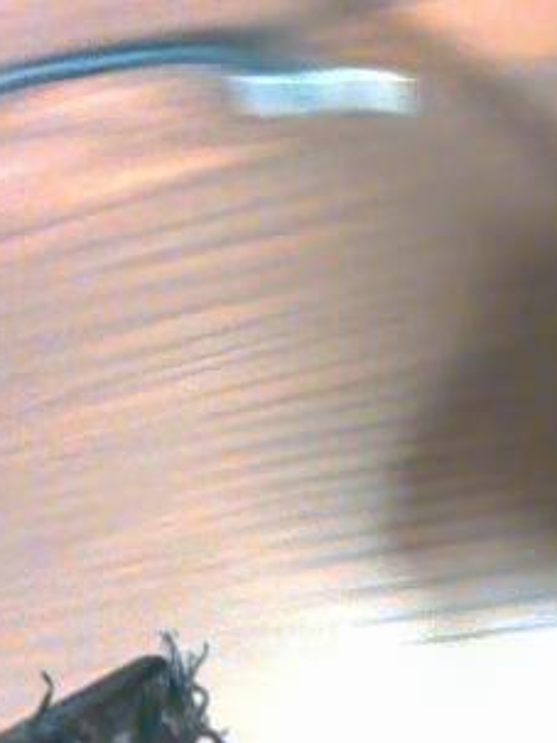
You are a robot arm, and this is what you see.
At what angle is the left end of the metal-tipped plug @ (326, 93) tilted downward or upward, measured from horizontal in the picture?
Downward by 1°.

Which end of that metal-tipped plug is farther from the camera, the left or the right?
The left end.

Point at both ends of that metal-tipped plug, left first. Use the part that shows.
(231, 95) and (417, 91)

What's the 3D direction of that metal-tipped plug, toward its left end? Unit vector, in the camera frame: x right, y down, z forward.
x=-0.87, y=-0.03, z=0.49

